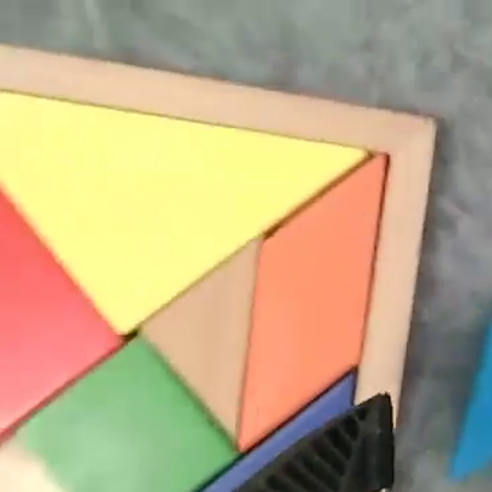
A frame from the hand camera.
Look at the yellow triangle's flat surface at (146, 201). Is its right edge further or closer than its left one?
Closer
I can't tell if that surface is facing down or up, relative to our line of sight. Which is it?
Up
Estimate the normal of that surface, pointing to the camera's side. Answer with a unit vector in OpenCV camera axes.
(-0.19, -0.11, -0.97)
